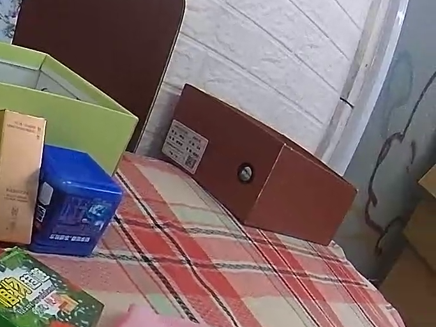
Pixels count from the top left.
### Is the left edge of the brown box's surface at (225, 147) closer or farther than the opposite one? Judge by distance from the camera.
Farther

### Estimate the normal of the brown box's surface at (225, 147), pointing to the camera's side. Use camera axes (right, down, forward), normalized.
[-0.57, -0.16, -0.80]

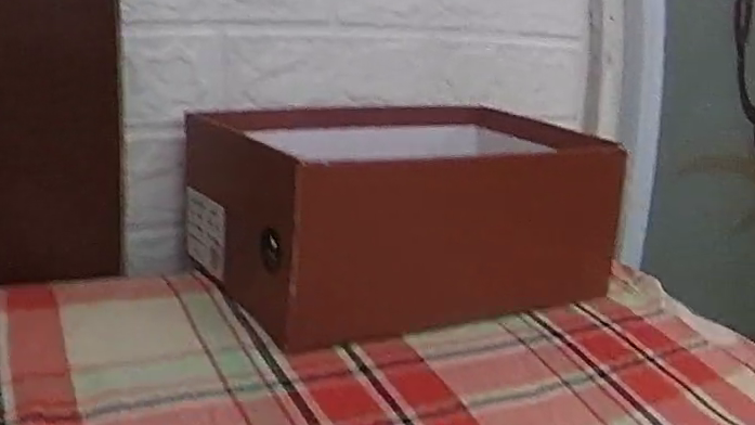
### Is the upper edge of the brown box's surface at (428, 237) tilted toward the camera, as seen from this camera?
Yes

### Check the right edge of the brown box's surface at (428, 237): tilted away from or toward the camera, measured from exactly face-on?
Away

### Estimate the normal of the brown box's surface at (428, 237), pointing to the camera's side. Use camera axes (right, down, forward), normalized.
[0.54, 0.29, -0.79]

